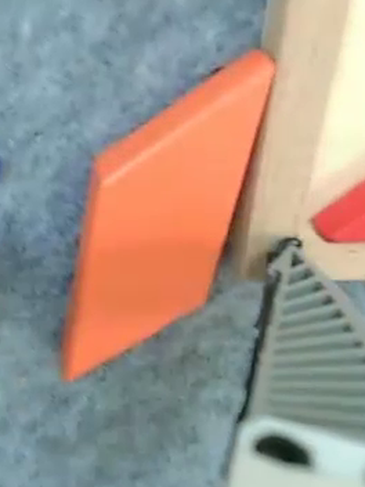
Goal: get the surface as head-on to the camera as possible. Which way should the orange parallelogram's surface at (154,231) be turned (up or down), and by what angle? Turn it 33 degrees up.
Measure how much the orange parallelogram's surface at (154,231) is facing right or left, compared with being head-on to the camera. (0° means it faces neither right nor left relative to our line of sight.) 14 degrees right.
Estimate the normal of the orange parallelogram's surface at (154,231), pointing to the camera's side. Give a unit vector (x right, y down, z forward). x=0.23, y=0.55, z=-0.80
